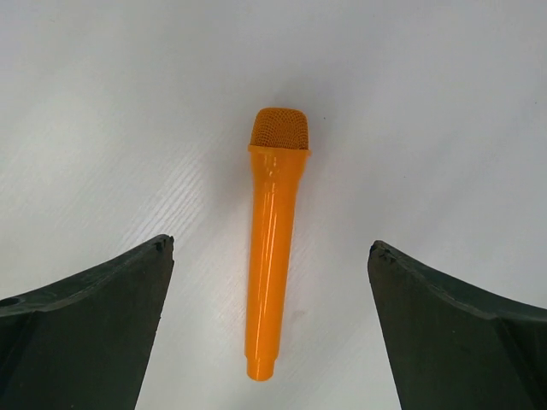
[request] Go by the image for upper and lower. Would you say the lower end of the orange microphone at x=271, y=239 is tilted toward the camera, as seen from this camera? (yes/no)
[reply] no
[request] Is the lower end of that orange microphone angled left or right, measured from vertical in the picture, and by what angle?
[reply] left by 5°
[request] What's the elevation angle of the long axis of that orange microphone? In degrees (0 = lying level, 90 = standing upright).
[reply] 5°
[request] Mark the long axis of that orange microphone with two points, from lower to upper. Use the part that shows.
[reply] x=258, y=380 and x=283, y=108
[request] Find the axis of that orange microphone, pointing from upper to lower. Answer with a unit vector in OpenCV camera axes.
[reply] (-0.09, 0.97, 0.24)
